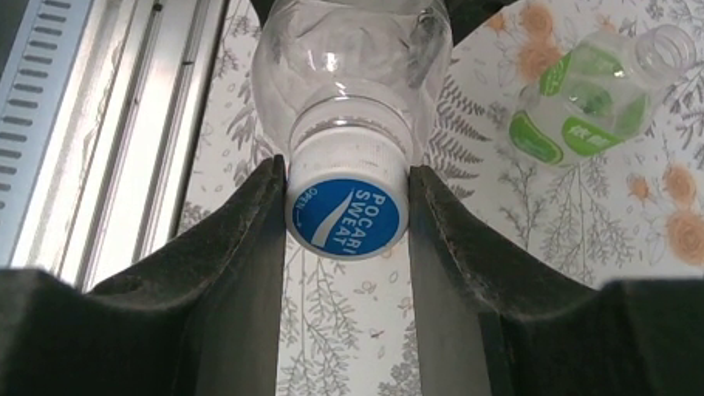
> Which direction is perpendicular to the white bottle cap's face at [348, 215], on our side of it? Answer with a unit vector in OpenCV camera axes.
x=-0.01, y=0.64, z=-0.77
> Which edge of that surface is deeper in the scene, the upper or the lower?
the lower edge
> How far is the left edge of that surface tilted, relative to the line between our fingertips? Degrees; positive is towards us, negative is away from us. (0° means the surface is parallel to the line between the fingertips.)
0
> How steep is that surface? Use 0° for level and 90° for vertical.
52 deg
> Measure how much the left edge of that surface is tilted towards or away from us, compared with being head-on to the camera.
1 deg away from us
